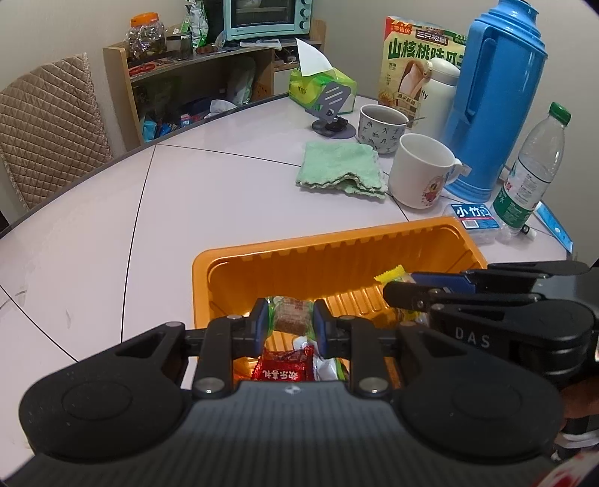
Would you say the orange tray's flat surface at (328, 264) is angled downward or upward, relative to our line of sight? down
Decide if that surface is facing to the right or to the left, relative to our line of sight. right
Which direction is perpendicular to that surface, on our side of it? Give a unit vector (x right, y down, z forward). (0.27, 0.56, -0.79)
